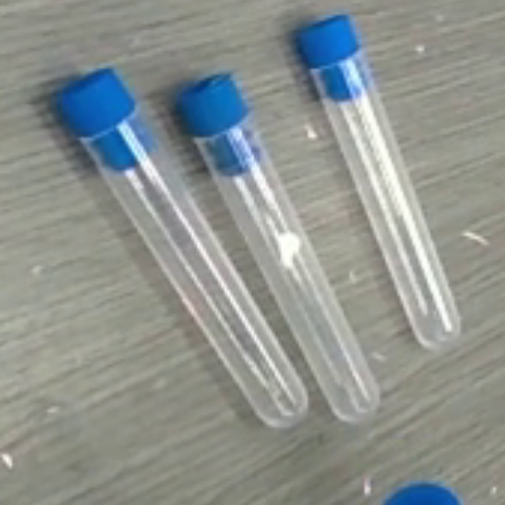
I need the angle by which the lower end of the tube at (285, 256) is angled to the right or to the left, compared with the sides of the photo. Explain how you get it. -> Ends: lower (366, 418); upper (199, 82)
Result: 26 deg right.
